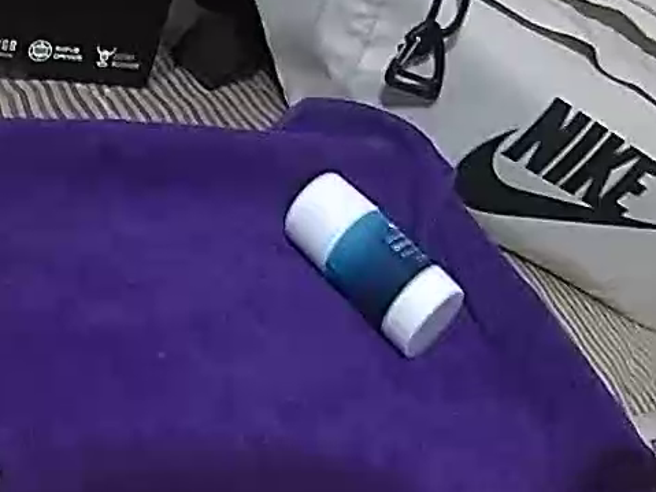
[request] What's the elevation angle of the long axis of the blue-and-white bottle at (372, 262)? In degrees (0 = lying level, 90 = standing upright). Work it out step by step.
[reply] Ends: upper (301, 190); lower (441, 336)
Axis, lower to upper (right, down, forward): (-0.66, -0.65, 0.37)
Up: (0.41, -0.75, -0.52)
Result: 2 deg.
